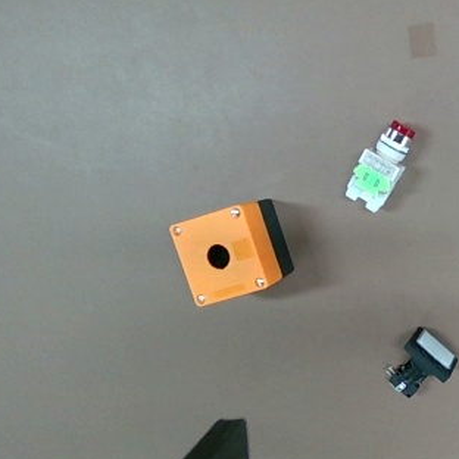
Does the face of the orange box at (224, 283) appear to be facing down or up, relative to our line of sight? down
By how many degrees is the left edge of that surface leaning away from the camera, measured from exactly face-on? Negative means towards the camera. 28
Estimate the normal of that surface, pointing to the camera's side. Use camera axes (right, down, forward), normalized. [-0.46, 0.14, -0.88]
